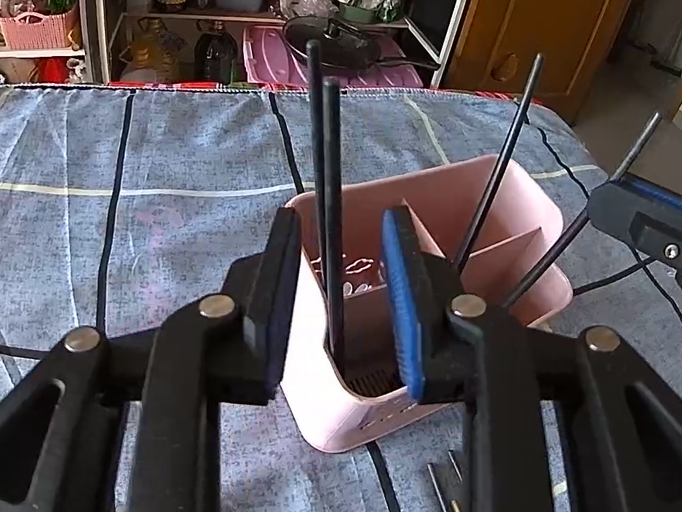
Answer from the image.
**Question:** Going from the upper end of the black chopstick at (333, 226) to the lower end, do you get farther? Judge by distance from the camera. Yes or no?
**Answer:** Yes

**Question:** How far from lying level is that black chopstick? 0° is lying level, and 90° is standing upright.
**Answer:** 76°

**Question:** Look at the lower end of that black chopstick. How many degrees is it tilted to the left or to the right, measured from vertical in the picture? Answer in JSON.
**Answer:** {"direction": "right", "degrees": 1}

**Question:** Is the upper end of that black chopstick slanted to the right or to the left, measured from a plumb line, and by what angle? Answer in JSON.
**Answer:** {"direction": "left", "degrees": 13}

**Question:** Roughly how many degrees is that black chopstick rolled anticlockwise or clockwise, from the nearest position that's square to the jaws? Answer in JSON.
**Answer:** {"direction": "anticlockwise", "degrees": 1}

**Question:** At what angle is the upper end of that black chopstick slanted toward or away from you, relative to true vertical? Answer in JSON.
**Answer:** {"direction": "away", "degrees": 7}

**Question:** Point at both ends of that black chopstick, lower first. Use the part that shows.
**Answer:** (336, 370) and (330, 80)

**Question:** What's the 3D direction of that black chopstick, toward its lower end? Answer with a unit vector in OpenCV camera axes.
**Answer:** x=0.00, y=0.71, z=0.71

